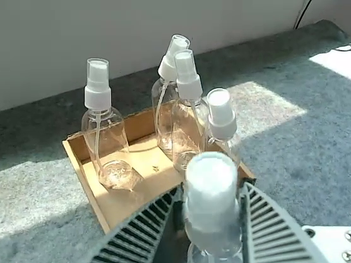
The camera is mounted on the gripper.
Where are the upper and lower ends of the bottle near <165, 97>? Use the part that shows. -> <169, 33> and <160, 156>
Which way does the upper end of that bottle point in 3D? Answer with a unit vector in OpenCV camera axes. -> [0.09, -0.72, -0.69]
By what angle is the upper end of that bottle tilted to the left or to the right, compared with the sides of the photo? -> 4° right
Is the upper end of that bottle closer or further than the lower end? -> closer
